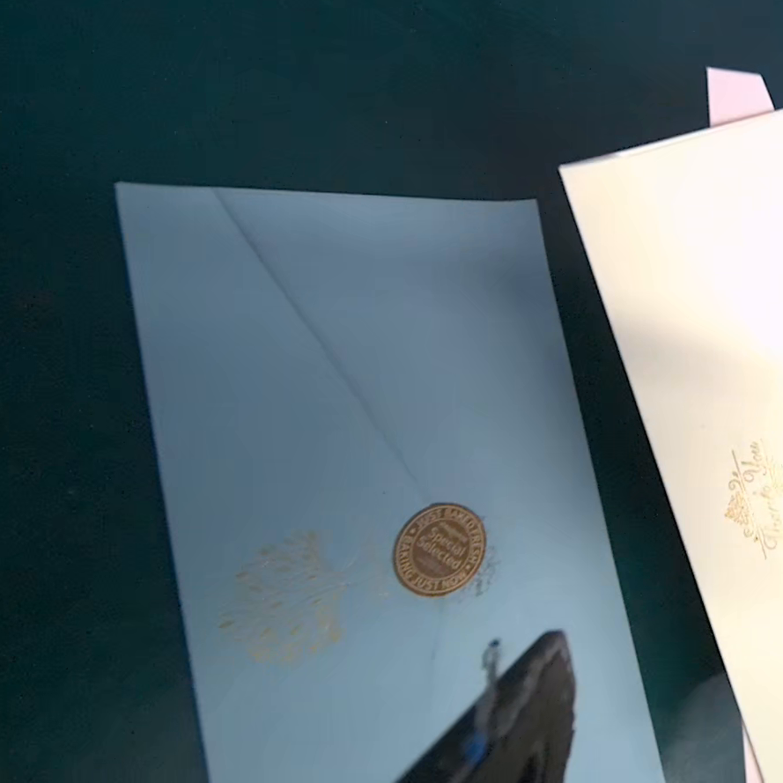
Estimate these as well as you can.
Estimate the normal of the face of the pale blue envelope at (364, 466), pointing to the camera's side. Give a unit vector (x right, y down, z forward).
x=0.20, y=-0.16, z=-0.97

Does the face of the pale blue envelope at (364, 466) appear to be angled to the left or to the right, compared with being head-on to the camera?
right

